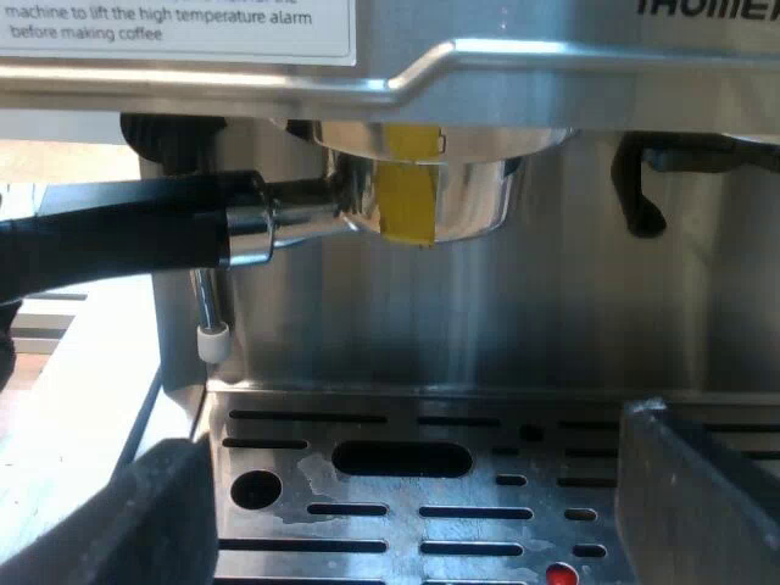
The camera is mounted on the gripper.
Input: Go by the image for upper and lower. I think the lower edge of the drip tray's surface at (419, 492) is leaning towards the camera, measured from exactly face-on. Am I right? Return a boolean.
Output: true
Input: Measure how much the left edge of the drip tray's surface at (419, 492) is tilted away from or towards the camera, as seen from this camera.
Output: 4 degrees towards the camera
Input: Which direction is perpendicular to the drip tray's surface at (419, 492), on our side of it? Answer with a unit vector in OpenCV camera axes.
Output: [0.03, -0.82, -0.57]
